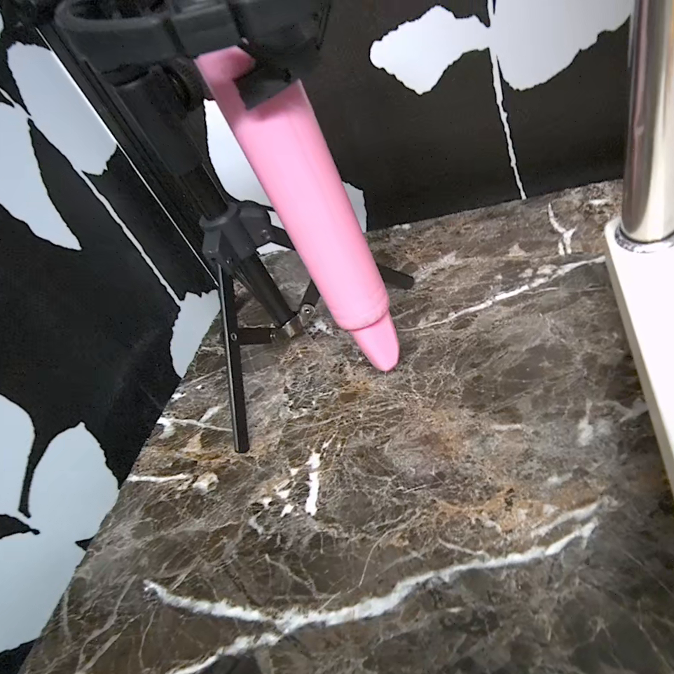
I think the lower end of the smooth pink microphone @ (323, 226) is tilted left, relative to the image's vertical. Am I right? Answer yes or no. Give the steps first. Ends: lower (391, 368); upper (235, 40)
Result: No.
